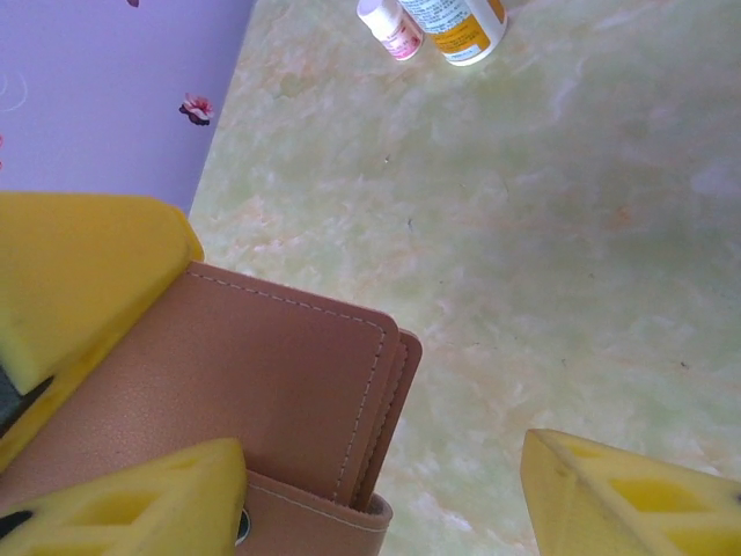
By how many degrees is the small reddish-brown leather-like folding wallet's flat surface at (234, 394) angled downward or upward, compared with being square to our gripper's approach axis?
up by 29°
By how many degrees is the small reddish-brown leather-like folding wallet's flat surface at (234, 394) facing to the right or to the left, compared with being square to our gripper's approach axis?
right by 2°
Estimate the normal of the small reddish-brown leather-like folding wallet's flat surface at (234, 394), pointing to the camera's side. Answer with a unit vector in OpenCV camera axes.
(0.00, -0.07, -1.00)
